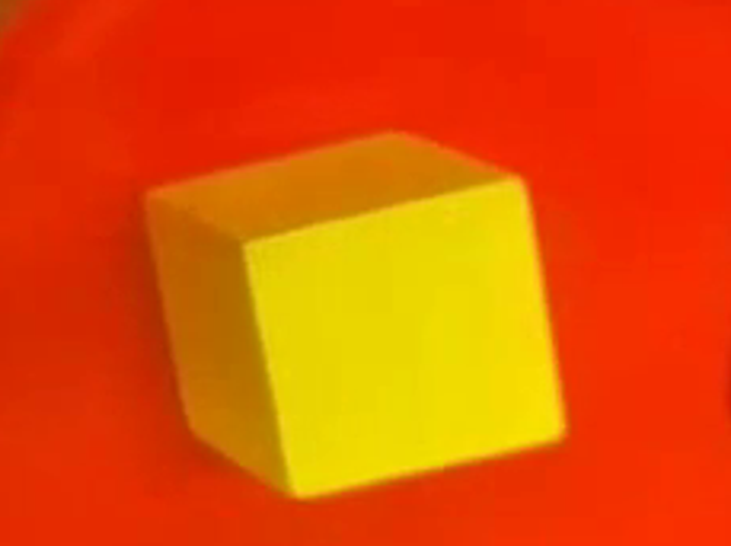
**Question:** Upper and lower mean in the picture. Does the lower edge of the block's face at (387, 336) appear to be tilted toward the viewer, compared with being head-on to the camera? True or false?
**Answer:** False

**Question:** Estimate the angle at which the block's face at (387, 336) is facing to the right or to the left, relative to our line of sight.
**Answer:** Right by 27 degrees

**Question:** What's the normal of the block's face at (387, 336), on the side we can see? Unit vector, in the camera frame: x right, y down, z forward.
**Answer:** [0.43, 0.28, -0.86]

